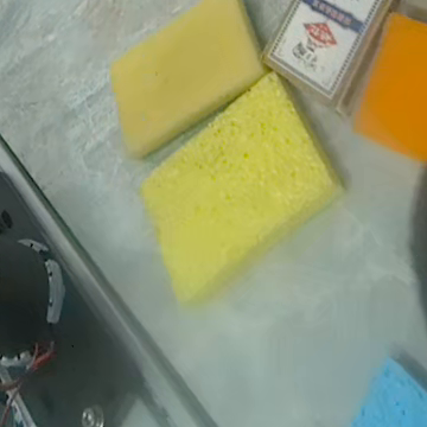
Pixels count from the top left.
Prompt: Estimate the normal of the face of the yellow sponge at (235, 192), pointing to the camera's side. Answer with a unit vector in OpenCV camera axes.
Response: [-0.53, -0.19, -0.83]

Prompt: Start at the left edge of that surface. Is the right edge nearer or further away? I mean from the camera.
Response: nearer

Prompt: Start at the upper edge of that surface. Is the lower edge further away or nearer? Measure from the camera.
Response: nearer

